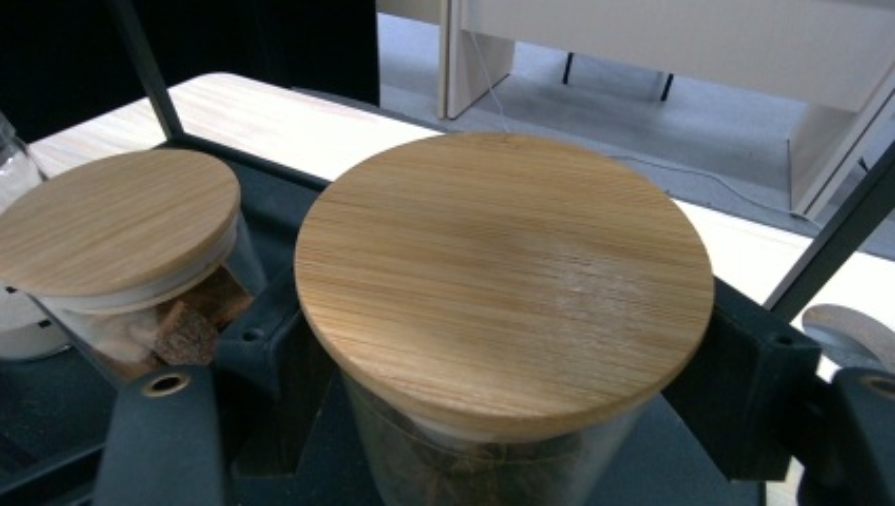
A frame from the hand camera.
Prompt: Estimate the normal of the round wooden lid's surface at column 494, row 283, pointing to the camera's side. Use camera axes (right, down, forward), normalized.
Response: [0.00, -0.70, -0.71]

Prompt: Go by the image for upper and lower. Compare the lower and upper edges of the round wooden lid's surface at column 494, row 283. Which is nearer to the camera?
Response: Lower

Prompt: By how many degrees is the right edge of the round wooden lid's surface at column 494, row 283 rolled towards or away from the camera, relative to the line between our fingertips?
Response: 0°

